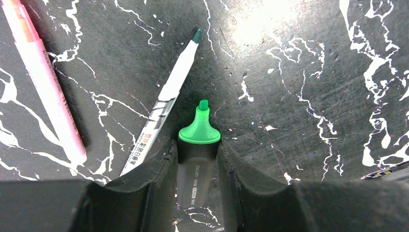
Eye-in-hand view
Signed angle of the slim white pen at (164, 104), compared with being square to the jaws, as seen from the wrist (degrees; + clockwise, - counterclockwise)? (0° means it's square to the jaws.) 30
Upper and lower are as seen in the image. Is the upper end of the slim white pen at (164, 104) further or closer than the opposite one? closer
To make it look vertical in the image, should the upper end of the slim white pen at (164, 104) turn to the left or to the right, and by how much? turn it 26° left
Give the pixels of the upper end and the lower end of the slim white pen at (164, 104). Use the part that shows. (200, 29) and (127, 179)
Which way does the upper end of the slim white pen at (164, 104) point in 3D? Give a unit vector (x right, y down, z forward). (0.48, -0.80, -0.37)
